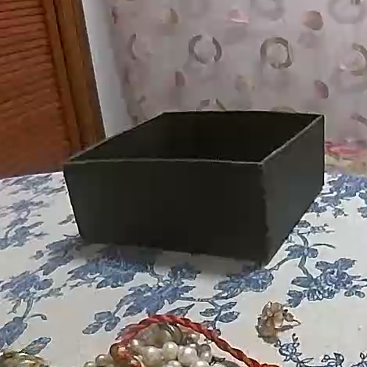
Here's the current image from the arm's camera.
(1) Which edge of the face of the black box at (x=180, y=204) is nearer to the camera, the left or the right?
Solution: Right.
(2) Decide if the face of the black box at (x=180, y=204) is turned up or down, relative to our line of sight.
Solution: Down.
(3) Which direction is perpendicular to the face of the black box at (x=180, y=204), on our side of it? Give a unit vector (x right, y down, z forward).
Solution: (-0.46, 0.37, -0.81)
